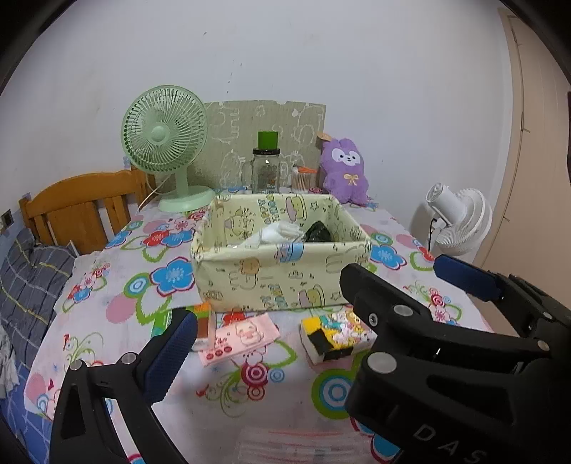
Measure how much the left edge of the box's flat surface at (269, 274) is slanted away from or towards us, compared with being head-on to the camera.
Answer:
8 deg towards
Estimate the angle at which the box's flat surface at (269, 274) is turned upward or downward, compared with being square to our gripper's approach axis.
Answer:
20 deg down
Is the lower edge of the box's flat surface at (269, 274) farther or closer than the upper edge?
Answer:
farther
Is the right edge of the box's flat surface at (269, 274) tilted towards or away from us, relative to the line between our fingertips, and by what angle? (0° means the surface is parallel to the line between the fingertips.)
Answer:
9 deg away
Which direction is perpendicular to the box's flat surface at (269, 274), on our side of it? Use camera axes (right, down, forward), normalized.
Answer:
x=0.16, y=0.50, z=-0.85
